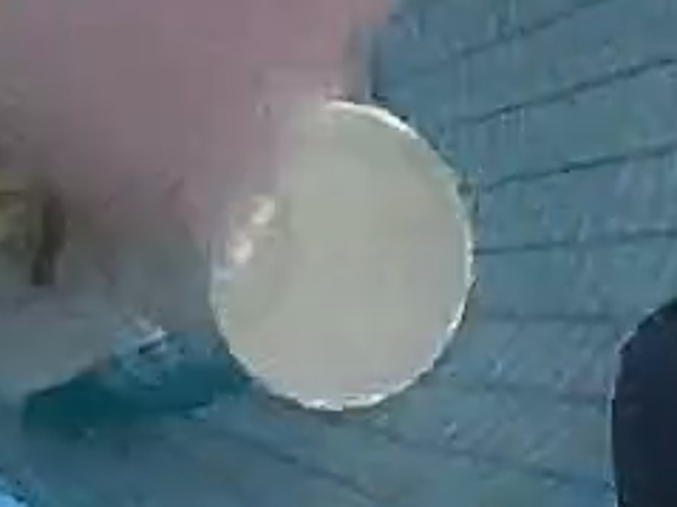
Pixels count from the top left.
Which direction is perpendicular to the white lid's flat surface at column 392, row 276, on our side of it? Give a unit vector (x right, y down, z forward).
[0.37, 0.01, -0.93]
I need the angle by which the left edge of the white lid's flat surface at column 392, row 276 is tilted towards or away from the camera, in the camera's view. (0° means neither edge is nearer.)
towards by 24°
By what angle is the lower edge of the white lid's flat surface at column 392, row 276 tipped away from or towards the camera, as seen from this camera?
away by 1°
